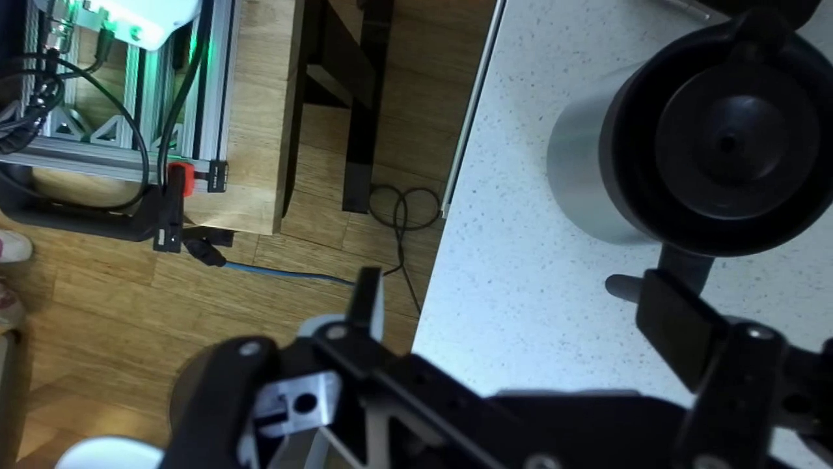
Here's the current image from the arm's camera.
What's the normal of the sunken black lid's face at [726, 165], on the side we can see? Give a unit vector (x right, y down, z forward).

x=-0.13, y=0.10, z=-0.99

